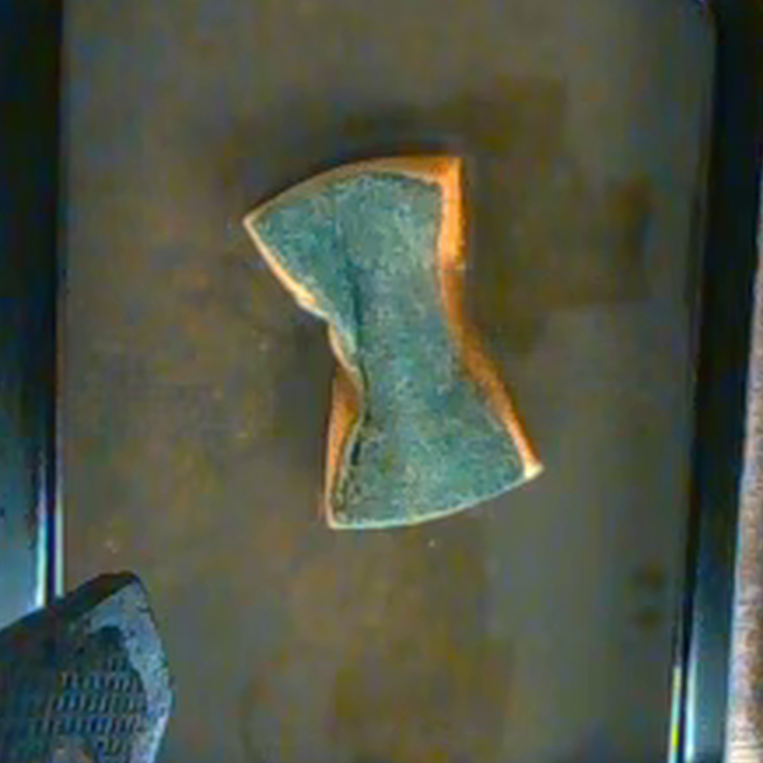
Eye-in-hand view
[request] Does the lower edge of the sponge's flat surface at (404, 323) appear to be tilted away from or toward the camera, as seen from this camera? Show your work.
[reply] Normal (right, down, forward): (0.01, 0.28, -0.96)
Result: Away from the camera
